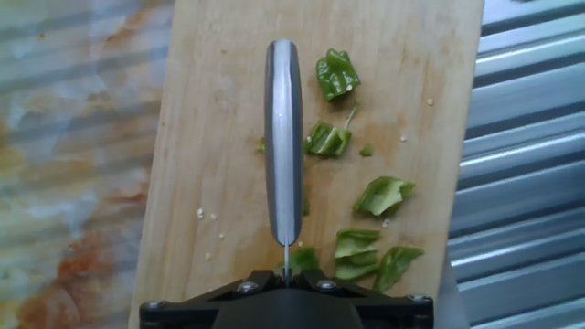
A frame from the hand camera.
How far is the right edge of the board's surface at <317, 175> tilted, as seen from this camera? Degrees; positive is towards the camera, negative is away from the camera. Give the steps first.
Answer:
Normal (right, down, forward): (0.03, 0.06, -1.00)
Result: -5
